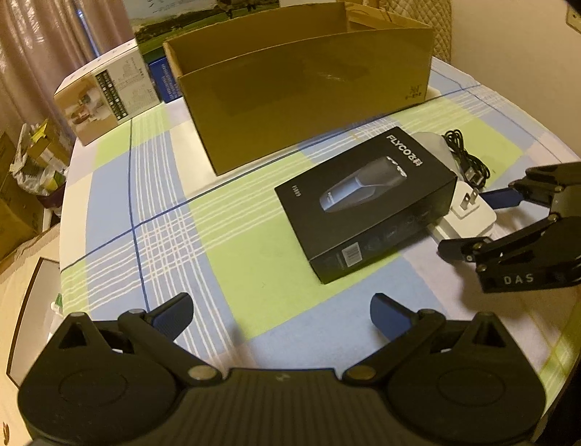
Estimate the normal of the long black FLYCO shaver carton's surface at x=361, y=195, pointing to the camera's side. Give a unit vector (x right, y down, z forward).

[-0.33, -0.49, -0.81]

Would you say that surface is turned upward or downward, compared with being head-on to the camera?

upward

